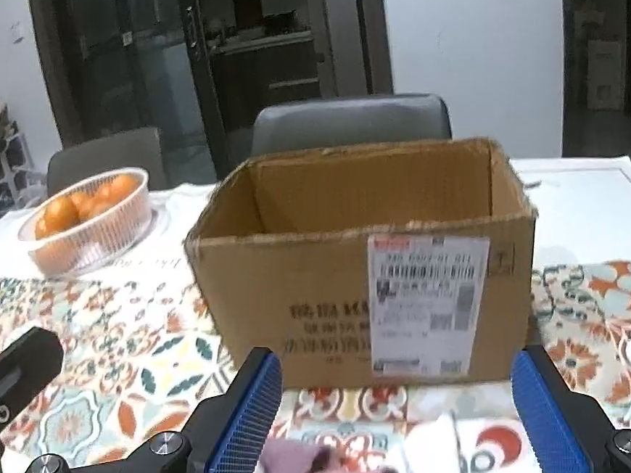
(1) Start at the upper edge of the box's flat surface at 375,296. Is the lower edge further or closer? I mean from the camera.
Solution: Further.
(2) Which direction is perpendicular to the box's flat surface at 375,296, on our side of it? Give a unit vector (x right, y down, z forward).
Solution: x=-0.17, y=0.54, z=-0.83
